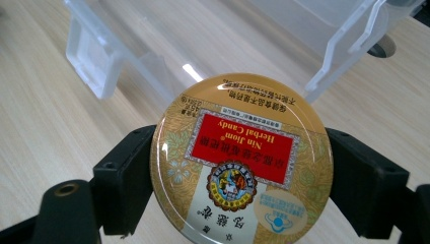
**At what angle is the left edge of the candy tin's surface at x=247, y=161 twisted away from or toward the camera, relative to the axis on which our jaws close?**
0°

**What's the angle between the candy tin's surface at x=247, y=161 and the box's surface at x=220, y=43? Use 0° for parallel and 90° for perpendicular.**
12°

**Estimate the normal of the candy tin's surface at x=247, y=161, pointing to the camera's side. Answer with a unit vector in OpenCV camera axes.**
[0.00, -0.20, -0.98]

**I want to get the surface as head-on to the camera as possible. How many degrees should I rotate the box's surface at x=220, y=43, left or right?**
Turn it left by 4°

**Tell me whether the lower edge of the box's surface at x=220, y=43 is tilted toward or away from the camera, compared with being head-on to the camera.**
Toward

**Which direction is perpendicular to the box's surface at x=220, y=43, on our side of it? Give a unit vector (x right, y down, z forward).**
[0.03, -0.40, -0.92]

